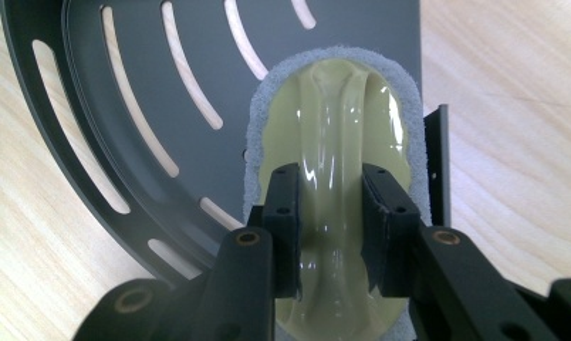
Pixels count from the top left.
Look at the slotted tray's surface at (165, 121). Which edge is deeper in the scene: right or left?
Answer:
Left.
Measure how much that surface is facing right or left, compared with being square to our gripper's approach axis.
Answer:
5° left.
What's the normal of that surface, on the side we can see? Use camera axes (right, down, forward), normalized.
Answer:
[-0.12, 0.01, -0.99]
